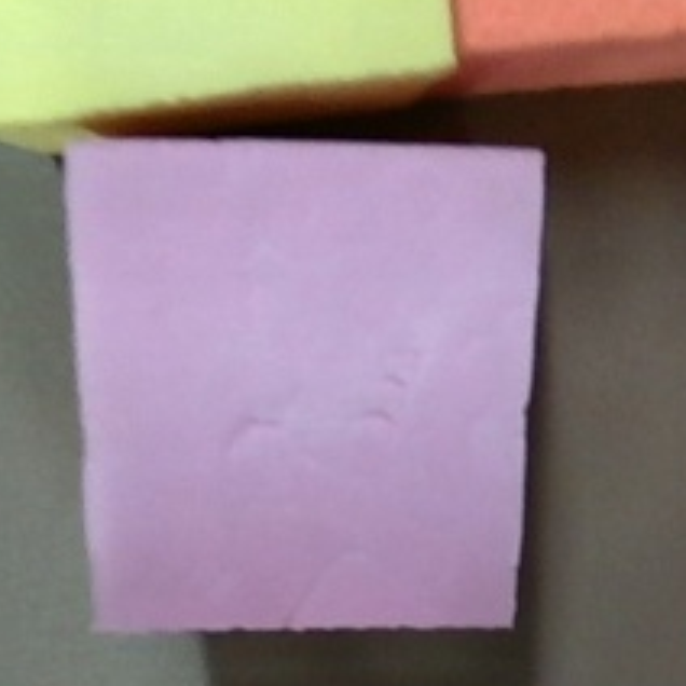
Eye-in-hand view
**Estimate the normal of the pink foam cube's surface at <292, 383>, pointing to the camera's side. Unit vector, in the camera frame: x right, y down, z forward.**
(0.07, 0.13, -0.99)

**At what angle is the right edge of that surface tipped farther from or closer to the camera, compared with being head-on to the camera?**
2 degrees farther from the camera

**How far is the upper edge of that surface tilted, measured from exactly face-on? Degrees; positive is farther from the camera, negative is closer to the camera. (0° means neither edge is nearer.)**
-9

